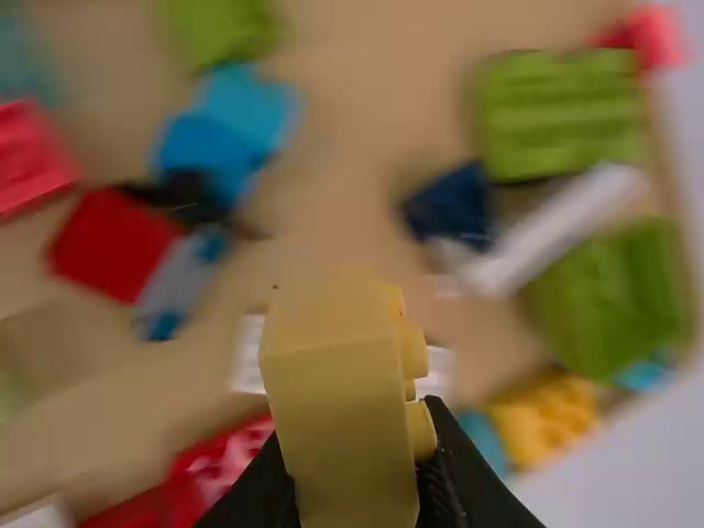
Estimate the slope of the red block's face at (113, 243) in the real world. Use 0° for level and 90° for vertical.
6 degrees
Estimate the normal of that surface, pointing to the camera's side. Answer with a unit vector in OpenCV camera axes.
[0.23, 0.07, -0.97]
